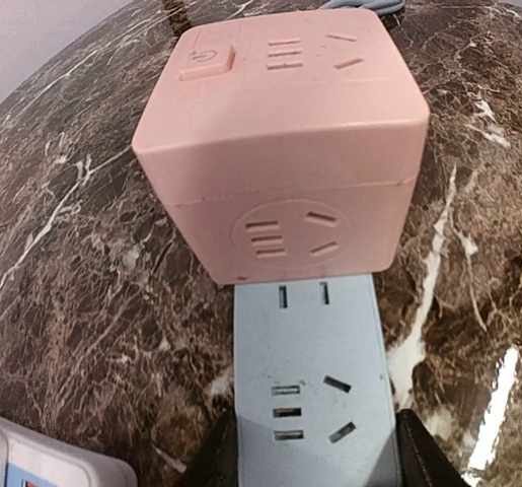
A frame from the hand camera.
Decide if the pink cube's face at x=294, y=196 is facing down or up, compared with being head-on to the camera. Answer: down
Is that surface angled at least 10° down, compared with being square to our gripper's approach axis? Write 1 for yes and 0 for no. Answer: 1
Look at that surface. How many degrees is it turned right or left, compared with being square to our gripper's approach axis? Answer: 3° right
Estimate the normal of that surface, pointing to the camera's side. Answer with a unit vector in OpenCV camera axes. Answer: x=-0.03, y=0.84, z=-0.54
